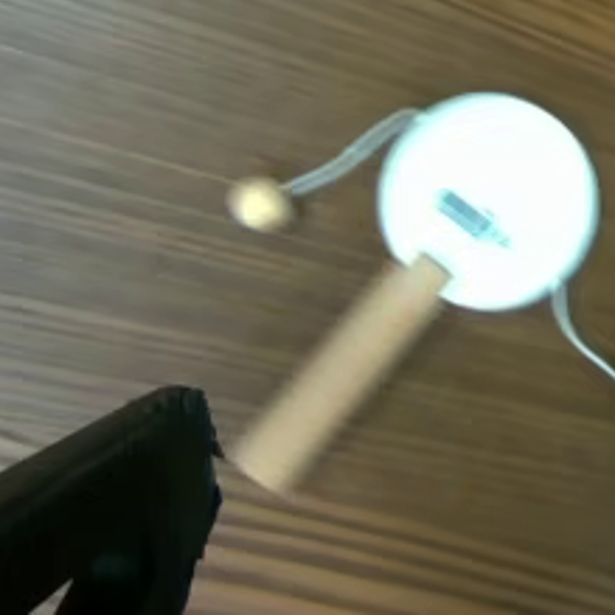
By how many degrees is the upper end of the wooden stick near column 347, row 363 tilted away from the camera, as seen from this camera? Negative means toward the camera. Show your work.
Ends: upper column 435, row 261; lower column 251, row 478
Axis, lower to upper (right, down, forward): (0.64, -0.76, -0.08)
Result: -6
